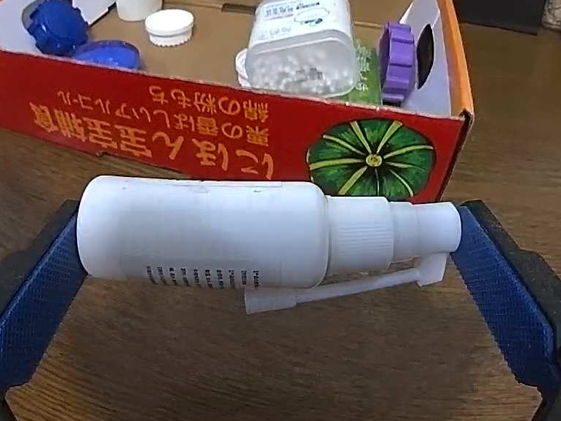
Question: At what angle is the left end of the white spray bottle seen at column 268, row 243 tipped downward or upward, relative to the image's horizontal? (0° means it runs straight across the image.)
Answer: 3° up

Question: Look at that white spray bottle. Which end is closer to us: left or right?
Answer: left

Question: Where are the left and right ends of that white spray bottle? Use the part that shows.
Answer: column 77, row 223 and column 460, row 242

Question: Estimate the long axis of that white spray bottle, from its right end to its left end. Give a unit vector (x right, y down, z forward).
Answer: (-0.98, -0.06, -0.19)

